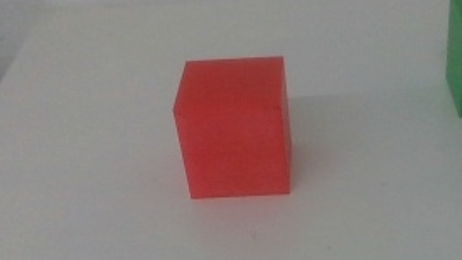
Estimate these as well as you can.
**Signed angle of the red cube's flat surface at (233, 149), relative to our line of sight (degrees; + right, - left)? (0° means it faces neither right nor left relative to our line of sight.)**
-6

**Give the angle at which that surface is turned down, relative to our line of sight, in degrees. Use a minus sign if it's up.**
34

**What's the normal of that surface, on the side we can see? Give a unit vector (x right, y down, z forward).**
[-0.09, 0.53, -0.84]

